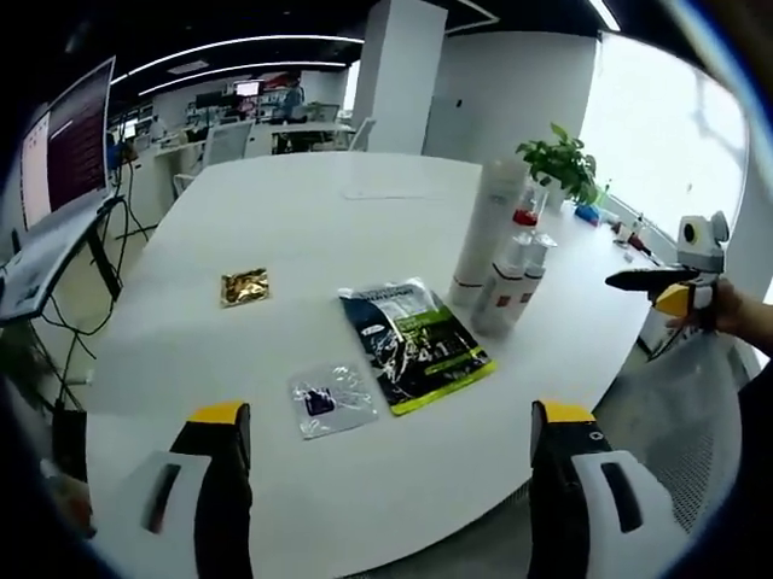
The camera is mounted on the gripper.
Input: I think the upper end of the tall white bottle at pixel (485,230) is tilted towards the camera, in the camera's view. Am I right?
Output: yes
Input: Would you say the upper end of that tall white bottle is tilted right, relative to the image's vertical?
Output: yes
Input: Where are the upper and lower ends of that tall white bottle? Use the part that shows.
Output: (508,155) and (458,305)
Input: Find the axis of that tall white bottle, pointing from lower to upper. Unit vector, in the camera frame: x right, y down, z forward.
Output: [0.14, -0.79, -0.60]
